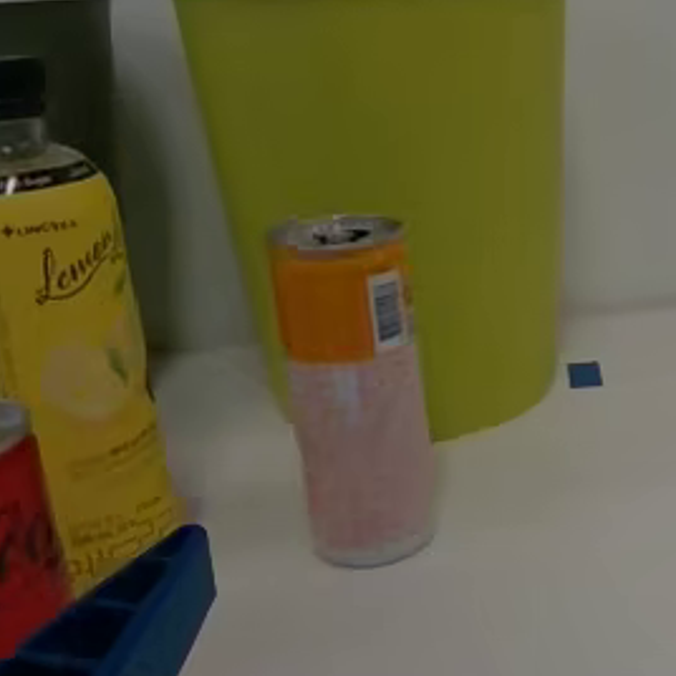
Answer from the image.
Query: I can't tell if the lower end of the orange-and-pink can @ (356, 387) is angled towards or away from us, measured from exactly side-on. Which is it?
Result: away
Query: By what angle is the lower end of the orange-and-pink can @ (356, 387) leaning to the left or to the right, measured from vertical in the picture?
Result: 6 degrees right
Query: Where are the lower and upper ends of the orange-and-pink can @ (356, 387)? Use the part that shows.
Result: (375, 564) and (338, 215)
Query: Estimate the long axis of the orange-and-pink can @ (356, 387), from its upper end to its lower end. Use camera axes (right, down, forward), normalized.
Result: (0.11, 0.94, 0.33)
